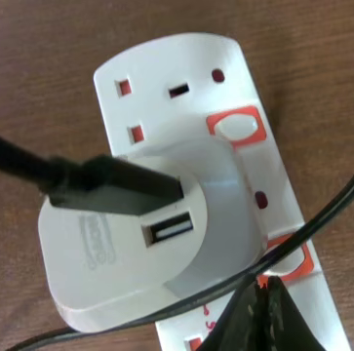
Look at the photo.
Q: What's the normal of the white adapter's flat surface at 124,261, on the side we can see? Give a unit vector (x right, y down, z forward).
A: x=-0.38, y=-0.16, z=-0.91
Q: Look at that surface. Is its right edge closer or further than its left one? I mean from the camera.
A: closer
